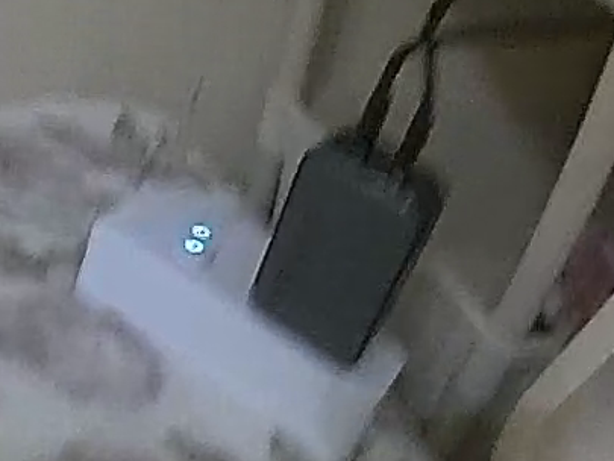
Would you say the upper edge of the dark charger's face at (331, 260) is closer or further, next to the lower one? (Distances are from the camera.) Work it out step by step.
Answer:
Normal (right, down, forward): [-0.29, 0.38, -0.88]
Result: Closer.
